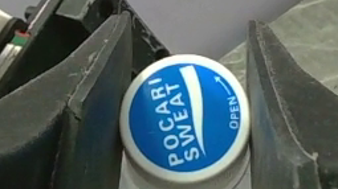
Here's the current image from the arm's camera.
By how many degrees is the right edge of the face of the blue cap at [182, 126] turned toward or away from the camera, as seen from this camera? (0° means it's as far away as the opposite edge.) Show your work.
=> Normal (right, down, forward): x=-0.09, y=-0.29, z=-0.95
Result: Toward by 4 degrees
